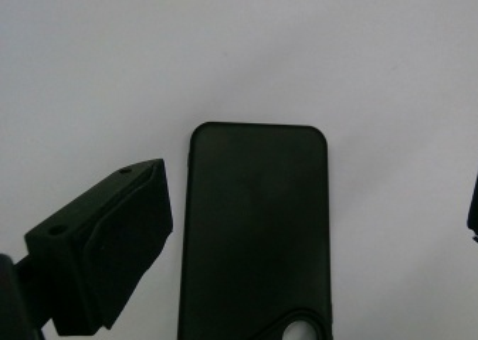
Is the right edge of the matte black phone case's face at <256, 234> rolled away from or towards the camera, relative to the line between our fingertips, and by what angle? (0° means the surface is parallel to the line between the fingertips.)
10 deg away

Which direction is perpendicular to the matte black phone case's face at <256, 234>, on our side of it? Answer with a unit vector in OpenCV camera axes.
(-0.01, -0.22, -0.98)

